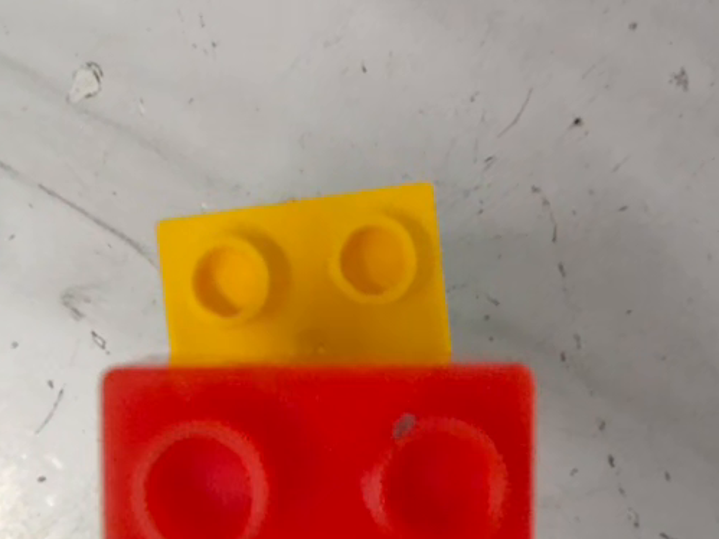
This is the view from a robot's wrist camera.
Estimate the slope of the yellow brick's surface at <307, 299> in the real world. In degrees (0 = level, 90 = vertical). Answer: 5 degrees
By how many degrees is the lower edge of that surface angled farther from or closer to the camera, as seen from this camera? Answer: 6 degrees closer to the camera
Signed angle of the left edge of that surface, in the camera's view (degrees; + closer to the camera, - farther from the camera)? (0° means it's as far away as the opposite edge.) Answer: -4
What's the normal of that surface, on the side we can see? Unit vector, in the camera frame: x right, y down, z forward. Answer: (-0.01, -0.14, -0.99)
